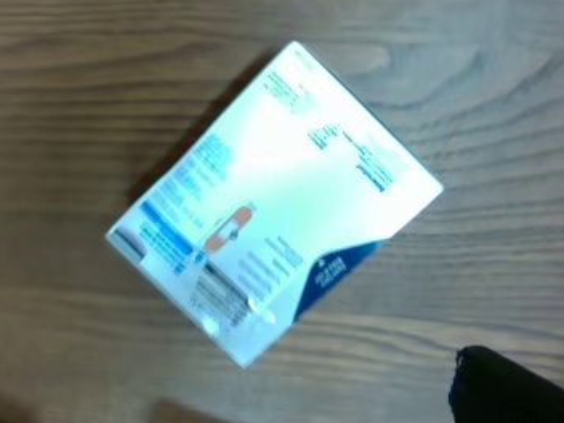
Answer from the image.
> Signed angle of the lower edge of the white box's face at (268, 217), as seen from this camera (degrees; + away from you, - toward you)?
14
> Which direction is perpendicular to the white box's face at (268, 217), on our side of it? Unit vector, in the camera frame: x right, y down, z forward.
(0.06, 0.23, -0.97)
